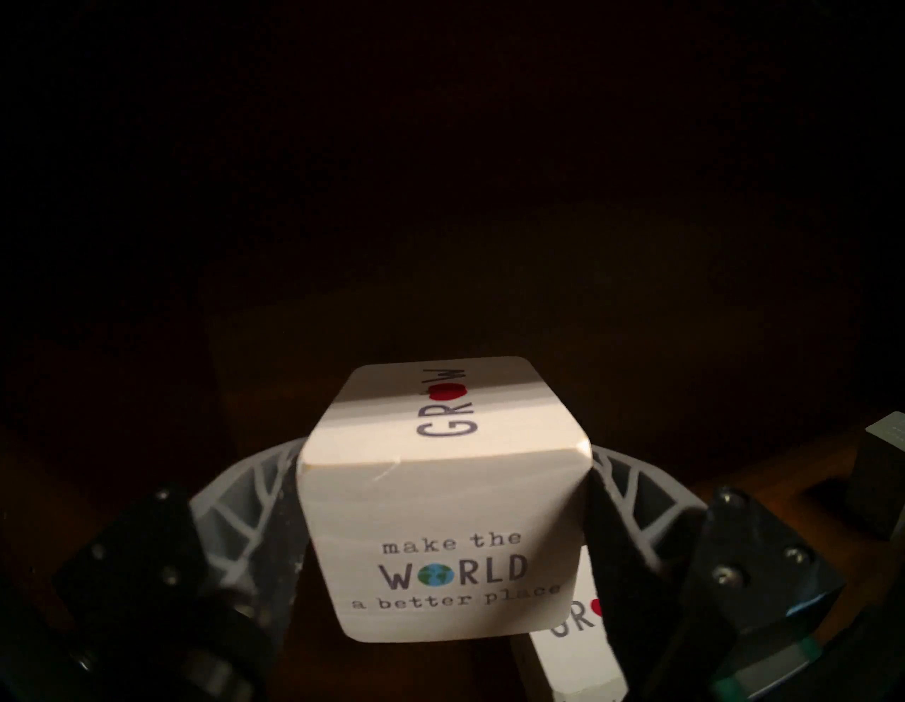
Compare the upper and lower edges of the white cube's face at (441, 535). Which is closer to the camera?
The upper edge.
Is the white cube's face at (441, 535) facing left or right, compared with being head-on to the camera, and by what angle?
Right by 2°.
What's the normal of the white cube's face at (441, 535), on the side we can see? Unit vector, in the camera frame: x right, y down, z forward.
x=0.06, y=0.29, z=-0.96
